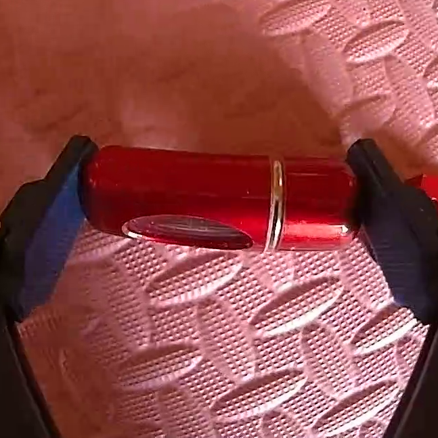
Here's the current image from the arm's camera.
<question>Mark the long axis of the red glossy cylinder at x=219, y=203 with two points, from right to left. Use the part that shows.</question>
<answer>x=356, y=210 and x=82, y=182</answer>
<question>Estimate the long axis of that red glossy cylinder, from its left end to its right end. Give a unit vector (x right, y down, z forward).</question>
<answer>[0.99, 0.11, -0.04]</answer>
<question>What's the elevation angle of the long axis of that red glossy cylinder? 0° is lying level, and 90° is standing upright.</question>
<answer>4°</answer>
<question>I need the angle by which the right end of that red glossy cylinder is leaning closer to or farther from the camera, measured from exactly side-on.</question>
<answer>3° closer</answer>
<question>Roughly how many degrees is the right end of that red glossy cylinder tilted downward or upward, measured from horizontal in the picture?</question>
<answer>6° down</answer>
